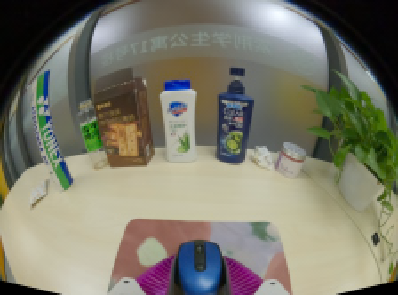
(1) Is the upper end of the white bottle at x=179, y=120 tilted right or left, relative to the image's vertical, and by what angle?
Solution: 4° left
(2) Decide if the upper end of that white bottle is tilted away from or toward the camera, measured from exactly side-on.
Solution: toward the camera
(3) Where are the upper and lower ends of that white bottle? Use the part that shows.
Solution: x=177, y=80 and x=182, y=161
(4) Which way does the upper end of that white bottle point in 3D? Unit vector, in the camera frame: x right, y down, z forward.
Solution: x=-0.02, y=-0.91, z=-0.42
